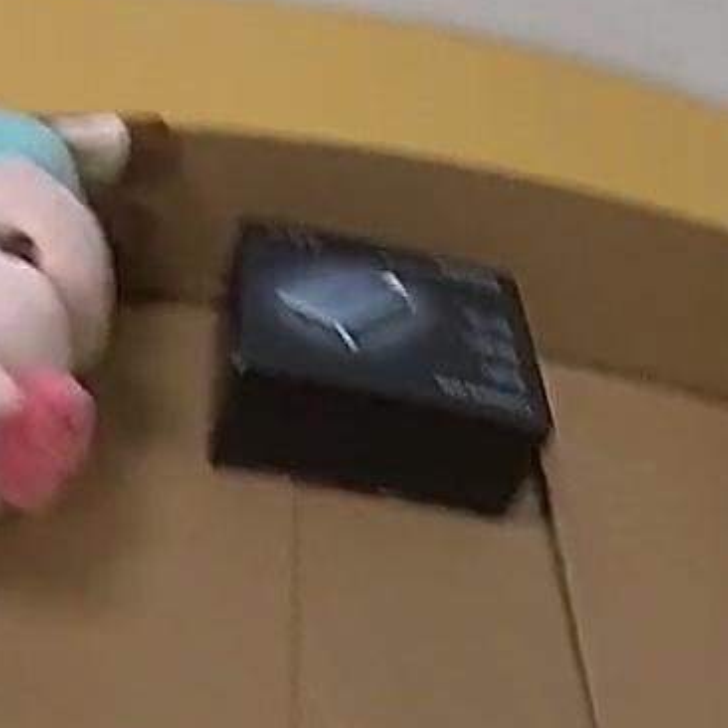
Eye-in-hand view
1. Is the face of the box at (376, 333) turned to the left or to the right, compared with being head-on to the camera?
To the right
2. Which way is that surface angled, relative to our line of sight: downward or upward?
Upward
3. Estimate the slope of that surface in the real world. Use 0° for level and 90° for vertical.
2 deg
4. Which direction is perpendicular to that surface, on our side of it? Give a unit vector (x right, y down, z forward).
x=0.26, y=-0.77, z=-0.59
